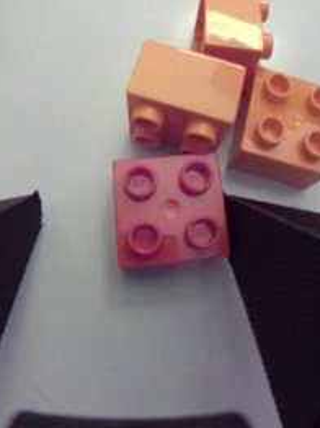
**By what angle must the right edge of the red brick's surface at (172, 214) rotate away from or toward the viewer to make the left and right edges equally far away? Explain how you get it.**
Normal (right, down, forward): x=0.08, y=-0.11, z=-0.99
Result: turn it 6 deg toward the viewer

